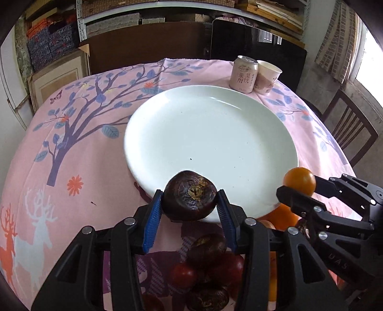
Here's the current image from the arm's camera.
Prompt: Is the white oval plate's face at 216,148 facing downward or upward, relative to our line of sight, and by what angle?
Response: 39° up.

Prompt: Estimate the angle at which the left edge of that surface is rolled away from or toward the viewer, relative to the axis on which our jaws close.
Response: 3° toward.

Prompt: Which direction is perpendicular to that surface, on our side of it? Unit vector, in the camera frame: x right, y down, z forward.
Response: [0.07, -0.58, -0.81]

